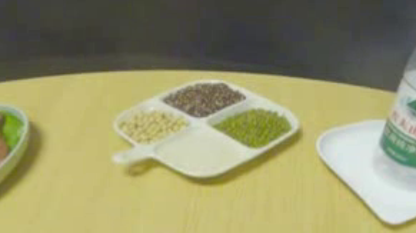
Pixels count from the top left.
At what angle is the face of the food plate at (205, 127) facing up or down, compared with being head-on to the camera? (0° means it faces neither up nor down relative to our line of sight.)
Up by 53 degrees
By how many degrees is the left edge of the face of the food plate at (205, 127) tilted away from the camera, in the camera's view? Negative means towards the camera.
4
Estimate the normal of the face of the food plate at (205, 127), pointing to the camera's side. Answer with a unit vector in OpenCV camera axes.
x=-0.03, y=-0.82, z=-0.57
